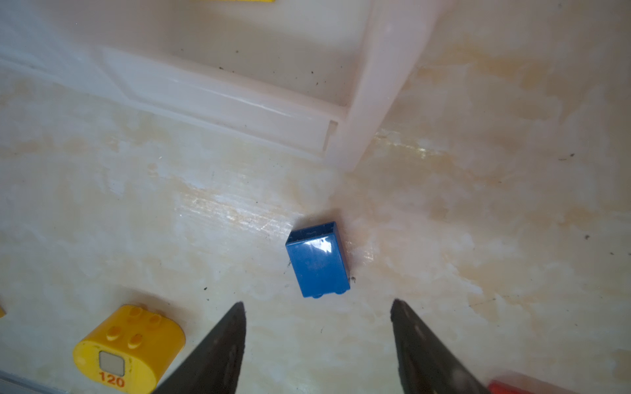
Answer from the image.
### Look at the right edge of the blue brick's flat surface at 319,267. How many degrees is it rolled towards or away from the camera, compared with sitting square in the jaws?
6 degrees towards

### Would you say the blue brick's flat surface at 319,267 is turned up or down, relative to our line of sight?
down

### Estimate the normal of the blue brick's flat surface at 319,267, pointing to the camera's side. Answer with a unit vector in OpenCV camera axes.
(-0.11, 0.33, -0.94)

